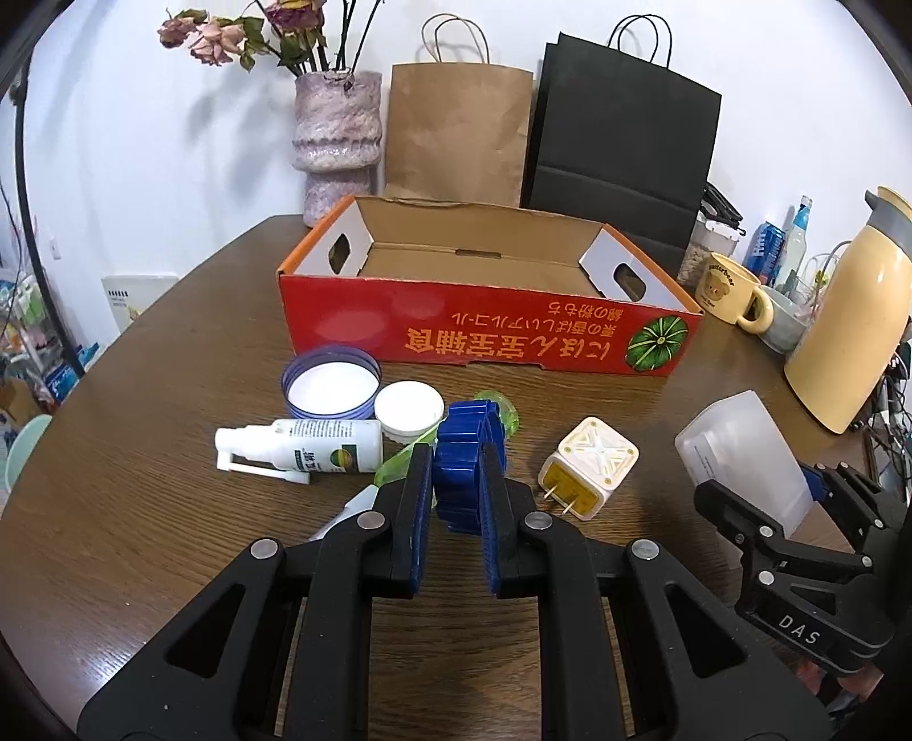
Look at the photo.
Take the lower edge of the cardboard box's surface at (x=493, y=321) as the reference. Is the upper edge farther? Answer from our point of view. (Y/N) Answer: N
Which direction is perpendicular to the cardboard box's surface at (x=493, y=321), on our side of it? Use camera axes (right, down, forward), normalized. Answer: x=0.04, y=0.70, z=-0.71
